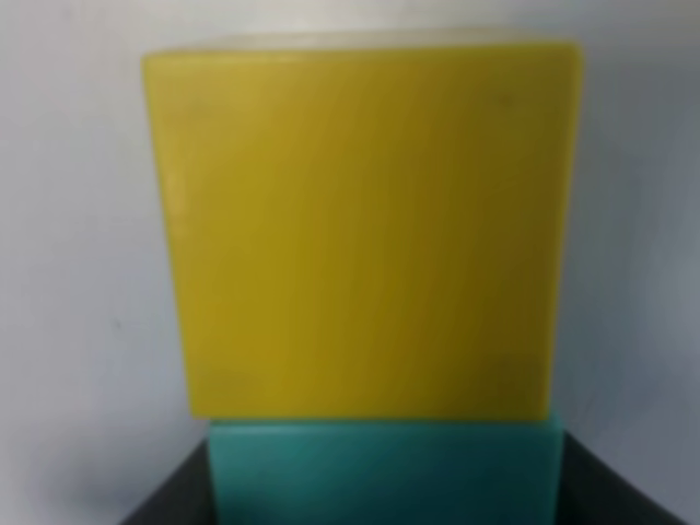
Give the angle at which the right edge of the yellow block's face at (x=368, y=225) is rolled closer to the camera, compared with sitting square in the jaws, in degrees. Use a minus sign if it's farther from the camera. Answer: 1
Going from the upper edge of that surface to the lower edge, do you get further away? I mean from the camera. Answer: Yes
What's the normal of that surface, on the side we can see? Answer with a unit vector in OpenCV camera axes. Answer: (-0.01, 0.35, -0.94)
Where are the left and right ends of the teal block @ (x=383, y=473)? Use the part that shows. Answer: (x=206, y=471) and (x=567, y=475)
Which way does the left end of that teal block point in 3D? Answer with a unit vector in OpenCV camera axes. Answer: (-1.00, 0.00, 0.03)
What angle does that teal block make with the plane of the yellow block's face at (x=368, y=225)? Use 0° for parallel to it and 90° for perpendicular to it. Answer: 1 degree
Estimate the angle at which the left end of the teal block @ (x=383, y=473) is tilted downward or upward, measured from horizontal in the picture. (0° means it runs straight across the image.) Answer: Up by 1 degree
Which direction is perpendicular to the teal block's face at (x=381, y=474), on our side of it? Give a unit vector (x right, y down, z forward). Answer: (-0.03, 0.33, -0.94)
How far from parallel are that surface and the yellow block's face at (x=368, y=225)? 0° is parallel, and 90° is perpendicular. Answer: 1 degree
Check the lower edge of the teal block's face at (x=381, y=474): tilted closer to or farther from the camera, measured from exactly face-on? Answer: Farther
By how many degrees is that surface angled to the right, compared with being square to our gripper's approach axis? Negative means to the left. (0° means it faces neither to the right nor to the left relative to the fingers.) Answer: -2
